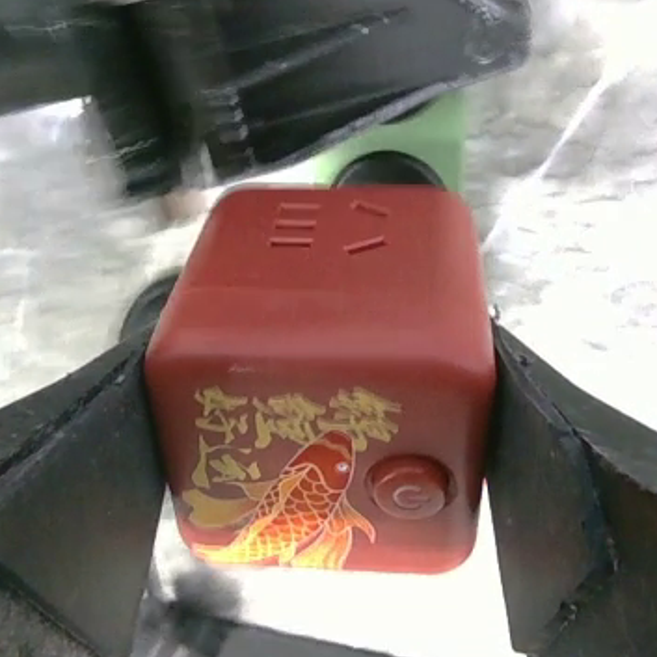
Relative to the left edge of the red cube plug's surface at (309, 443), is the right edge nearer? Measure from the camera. yep
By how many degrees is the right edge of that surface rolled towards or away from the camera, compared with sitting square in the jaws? towards the camera by 4 deg
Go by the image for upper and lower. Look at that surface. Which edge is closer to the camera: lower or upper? the upper edge
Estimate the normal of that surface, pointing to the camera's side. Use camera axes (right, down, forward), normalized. (-0.10, 0.54, -0.84)
